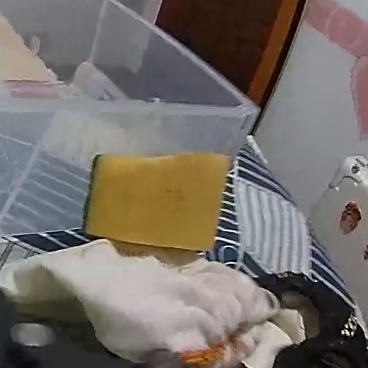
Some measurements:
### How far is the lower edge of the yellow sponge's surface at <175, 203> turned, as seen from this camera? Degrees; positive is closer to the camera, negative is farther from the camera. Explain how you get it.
Normal (right, down, forward): [0.74, 0.00, -0.67]
Result: -4

